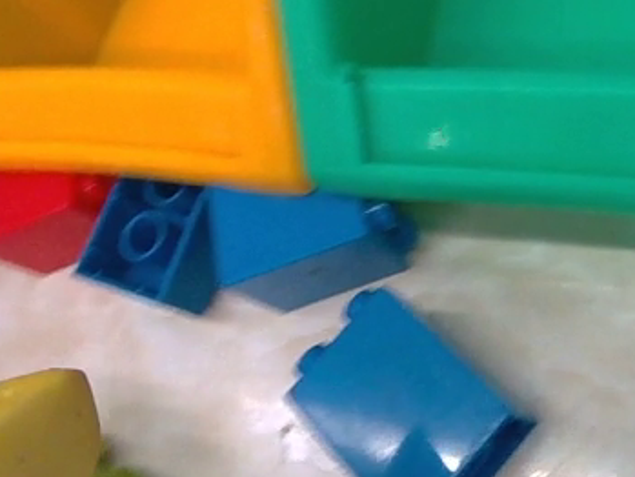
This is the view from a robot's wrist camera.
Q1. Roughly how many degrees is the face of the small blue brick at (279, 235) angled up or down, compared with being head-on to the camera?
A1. 16° up

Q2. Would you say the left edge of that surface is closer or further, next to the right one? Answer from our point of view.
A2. further

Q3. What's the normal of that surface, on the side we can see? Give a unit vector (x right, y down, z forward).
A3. [-0.42, -0.25, -0.88]

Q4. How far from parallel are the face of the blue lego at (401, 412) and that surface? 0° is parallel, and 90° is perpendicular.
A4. 2°

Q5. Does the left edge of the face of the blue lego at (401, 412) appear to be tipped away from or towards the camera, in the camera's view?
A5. away from the camera

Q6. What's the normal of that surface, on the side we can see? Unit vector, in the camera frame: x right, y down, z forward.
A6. [-0.40, -0.28, -0.88]

